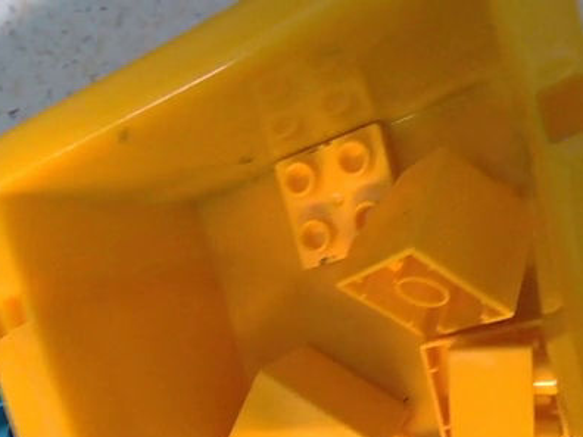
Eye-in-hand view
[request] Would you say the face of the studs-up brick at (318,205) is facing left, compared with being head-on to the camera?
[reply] yes
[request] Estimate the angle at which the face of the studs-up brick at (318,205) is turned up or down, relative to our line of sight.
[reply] 0°
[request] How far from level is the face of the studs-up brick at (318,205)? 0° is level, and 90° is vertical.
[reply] 6°
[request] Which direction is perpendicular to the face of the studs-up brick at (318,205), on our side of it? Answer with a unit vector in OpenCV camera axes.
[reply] x=-0.31, y=0.03, z=-0.95
